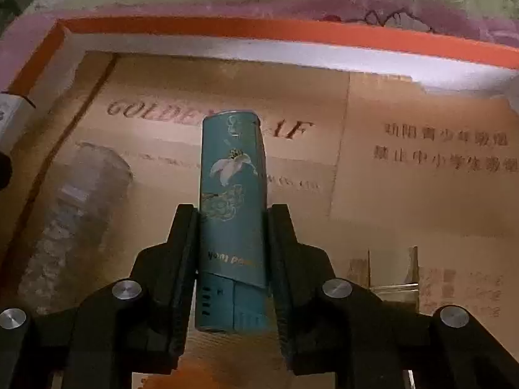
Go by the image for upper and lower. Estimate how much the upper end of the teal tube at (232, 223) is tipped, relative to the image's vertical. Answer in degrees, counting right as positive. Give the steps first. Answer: Ends: upper (231, 111); lower (234, 333)
Result: -1
